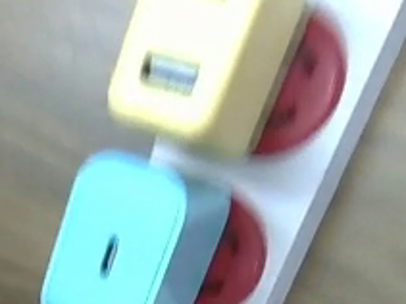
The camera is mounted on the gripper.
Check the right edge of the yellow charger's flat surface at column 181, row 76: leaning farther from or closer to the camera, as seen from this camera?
Closer.
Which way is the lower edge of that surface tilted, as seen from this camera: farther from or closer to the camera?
Closer.
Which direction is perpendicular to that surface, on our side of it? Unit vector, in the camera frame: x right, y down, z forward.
x=-0.29, y=-0.12, z=-0.95
